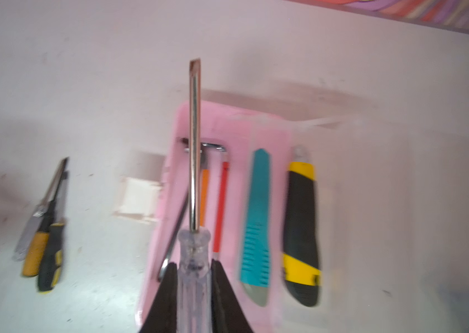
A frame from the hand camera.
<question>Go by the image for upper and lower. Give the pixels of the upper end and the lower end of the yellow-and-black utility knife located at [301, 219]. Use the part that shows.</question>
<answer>[300, 145] and [302, 304]</answer>
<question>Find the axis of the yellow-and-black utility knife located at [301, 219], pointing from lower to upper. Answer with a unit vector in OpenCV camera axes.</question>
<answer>x=0.07, y=-0.96, z=0.26</answer>
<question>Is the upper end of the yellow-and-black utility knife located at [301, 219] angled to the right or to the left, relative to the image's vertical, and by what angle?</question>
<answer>left by 1 degree</answer>
